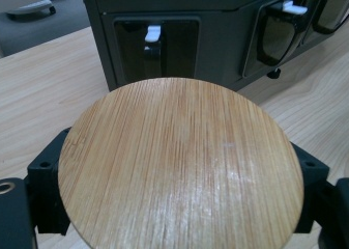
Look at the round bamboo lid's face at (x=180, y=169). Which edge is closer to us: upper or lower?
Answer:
the lower edge
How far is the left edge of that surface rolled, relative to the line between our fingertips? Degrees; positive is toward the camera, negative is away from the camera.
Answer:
-2
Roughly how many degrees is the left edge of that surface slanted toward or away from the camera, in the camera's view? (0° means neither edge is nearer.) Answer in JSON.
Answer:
{"direction": "toward", "degrees": 7}
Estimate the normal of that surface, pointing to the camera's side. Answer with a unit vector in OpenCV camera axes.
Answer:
(0.08, -0.66, -0.75)
